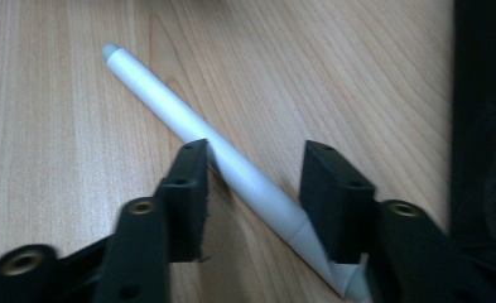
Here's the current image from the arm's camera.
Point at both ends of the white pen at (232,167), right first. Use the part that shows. (366,297) and (106,45)
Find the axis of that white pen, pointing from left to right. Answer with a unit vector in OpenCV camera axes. x=0.71, y=0.66, z=-0.24
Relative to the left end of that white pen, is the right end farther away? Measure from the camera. nope
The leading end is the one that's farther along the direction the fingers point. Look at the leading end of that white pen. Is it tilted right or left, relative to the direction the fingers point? left
